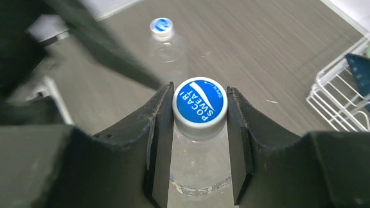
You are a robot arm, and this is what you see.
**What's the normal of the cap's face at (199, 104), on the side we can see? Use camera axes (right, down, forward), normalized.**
(-0.01, -0.41, -0.91)

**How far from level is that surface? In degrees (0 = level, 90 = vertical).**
4 degrees

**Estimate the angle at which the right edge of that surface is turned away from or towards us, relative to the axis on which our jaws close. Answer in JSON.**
{"direction": "away", "degrees": 3}

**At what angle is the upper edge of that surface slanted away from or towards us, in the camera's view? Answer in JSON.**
{"direction": "away", "degrees": 24}

